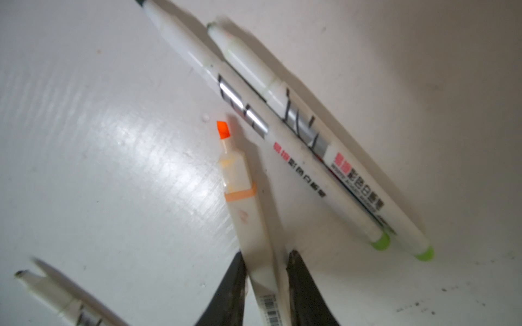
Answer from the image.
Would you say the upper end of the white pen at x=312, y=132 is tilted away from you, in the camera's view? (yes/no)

No

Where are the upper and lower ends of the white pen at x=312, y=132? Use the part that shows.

x=210, y=21 and x=430, y=259

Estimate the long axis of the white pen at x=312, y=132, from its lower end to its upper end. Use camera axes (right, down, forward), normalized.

(-0.73, -0.68, -0.13)

